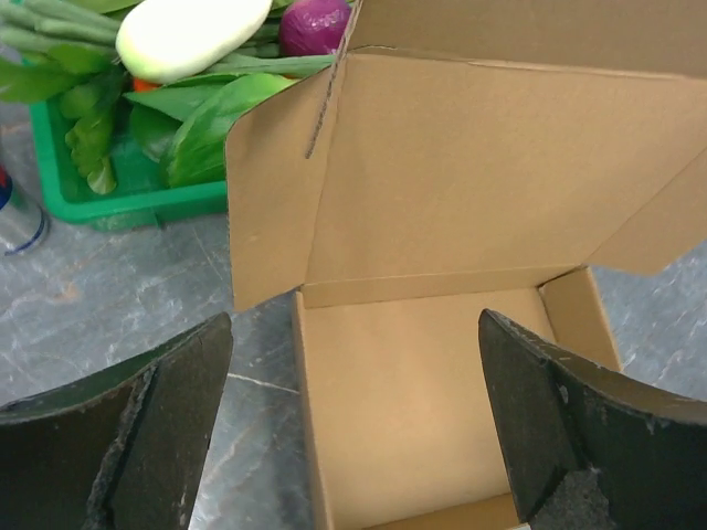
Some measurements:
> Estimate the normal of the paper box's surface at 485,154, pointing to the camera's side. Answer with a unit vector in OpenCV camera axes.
x=0.19, y=0.86, z=-0.48
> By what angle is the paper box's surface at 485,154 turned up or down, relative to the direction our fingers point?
Down by 11°
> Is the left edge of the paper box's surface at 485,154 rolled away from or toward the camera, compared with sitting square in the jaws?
Toward the camera
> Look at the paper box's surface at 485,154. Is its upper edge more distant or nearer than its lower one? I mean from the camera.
Nearer
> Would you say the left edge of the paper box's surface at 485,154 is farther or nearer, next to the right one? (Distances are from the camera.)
Nearer
